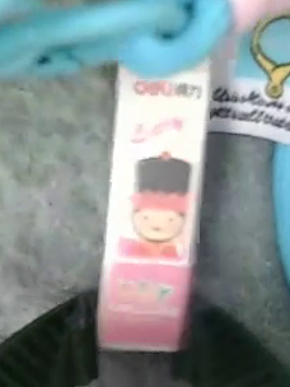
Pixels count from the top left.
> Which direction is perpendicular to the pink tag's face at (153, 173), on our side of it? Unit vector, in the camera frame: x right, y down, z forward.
(0.03, 0.15, -0.99)
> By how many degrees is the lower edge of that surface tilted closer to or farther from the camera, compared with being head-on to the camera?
Farther by 7 deg
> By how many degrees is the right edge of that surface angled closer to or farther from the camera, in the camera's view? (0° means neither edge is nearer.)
Farther by 2 deg
